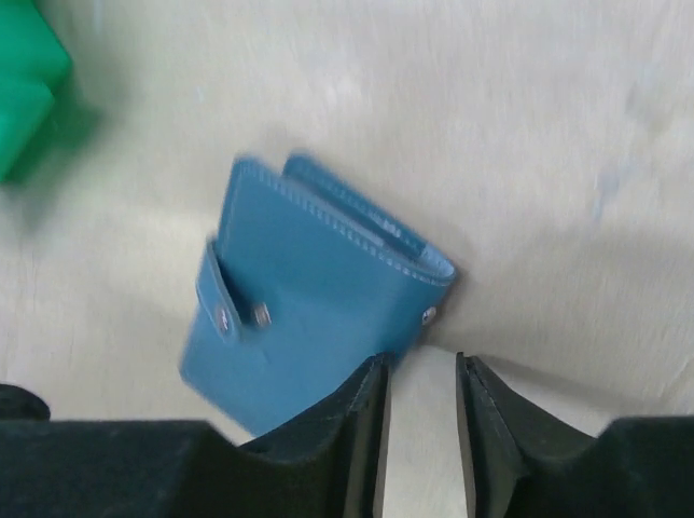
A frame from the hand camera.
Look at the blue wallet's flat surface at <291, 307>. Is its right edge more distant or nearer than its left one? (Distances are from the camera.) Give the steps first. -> Normal (right, down, forward): (-0.51, 0.27, -0.82)
Result: nearer
